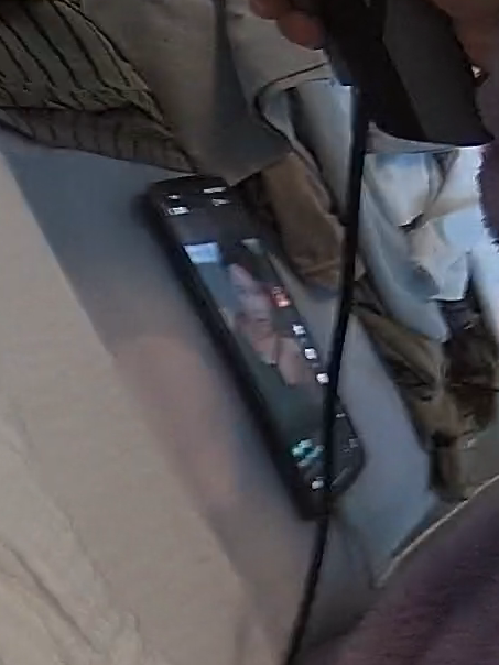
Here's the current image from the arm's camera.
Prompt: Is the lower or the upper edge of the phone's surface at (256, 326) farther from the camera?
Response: the upper edge

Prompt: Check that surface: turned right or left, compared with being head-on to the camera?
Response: right

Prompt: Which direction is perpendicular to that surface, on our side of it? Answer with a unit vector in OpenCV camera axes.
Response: x=0.79, y=-0.38, z=-0.48

